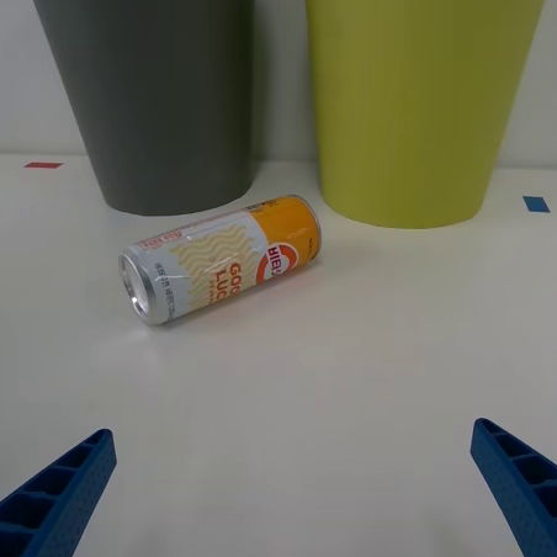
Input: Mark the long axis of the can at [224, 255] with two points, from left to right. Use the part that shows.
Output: [128, 295] and [316, 218]
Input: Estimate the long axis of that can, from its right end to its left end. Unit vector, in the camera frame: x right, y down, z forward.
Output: (-0.79, 0.37, -0.48)
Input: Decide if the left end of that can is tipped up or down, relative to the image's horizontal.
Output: down
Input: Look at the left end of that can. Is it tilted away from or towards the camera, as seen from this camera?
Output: towards the camera
